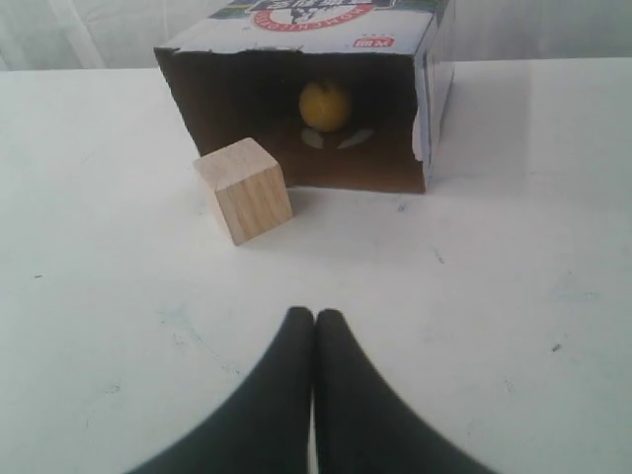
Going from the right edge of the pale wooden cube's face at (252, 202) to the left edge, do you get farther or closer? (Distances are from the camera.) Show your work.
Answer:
Normal (right, down, forward): (0.50, 0.51, -0.69)
Result: Closer
